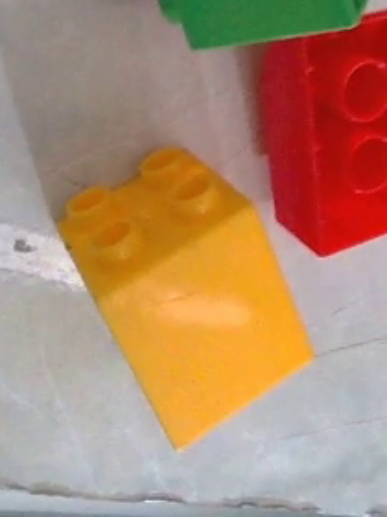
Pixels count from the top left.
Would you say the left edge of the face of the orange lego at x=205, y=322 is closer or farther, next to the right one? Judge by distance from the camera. closer
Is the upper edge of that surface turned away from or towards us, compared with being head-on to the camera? towards us
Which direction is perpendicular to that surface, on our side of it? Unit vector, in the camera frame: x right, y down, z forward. x=0.38, y=0.41, z=-0.83
